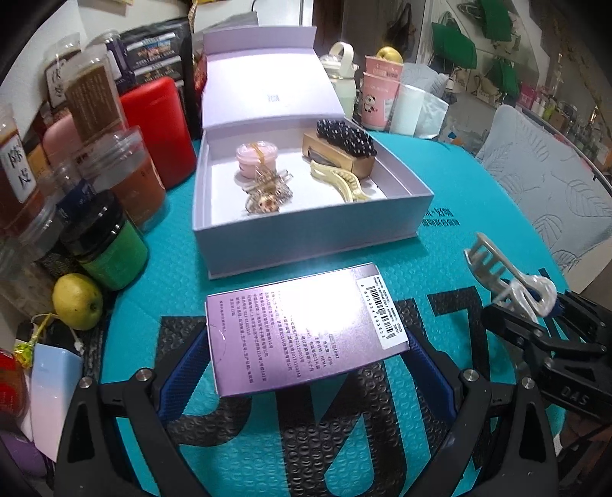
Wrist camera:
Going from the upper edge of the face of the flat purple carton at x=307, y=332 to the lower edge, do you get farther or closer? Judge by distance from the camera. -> closer
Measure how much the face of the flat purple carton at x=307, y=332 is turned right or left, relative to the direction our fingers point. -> 2 degrees right
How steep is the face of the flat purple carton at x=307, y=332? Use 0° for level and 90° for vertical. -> 7 degrees
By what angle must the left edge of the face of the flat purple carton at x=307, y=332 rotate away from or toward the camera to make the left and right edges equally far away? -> turn it 3 degrees away from the camera
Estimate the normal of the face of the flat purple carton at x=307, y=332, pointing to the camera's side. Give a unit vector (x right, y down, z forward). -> (0.04, -0.54, -0.84)
